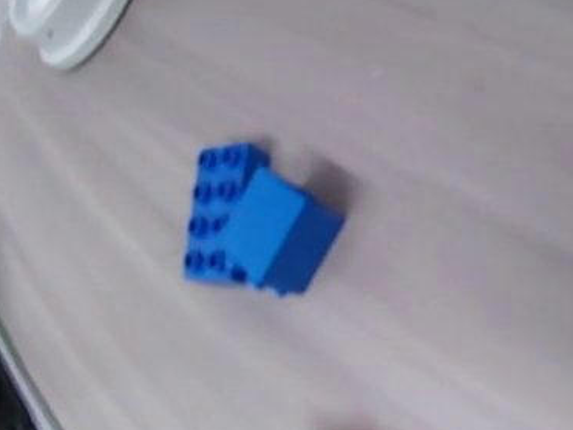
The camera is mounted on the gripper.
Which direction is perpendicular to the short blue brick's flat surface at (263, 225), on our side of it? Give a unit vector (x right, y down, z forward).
(-0.58, -0.23, -0.78)

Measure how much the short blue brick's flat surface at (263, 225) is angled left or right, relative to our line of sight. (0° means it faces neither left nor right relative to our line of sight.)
left by 39°

